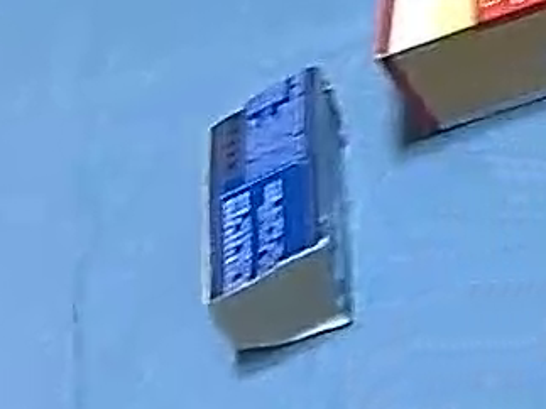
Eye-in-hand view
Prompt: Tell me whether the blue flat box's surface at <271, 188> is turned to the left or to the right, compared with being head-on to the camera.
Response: left

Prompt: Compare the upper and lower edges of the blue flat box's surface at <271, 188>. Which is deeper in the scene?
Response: the upper edge

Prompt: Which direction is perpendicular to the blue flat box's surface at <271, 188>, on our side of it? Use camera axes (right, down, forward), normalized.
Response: x=-0.57, y=-0.54, z=-0.62

